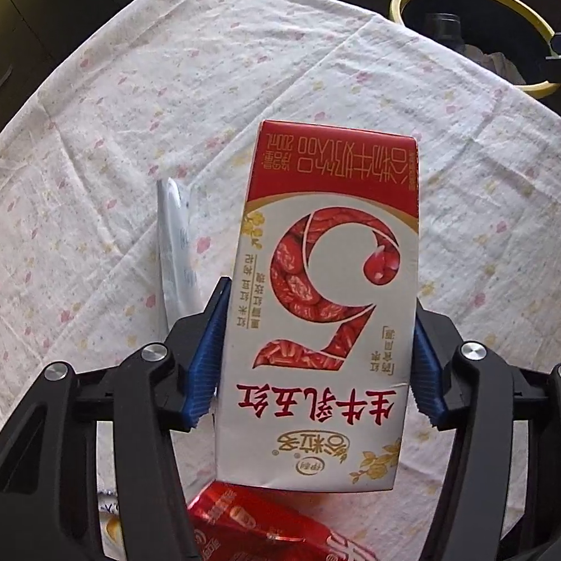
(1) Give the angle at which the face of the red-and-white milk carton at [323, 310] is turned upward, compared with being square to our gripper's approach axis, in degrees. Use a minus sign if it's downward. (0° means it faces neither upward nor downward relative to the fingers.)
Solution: 34
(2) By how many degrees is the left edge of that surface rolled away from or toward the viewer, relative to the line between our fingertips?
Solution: 1 deg toward
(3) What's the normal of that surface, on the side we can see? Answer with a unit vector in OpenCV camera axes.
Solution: x=-0.05, y=-0.10, z=-0.99
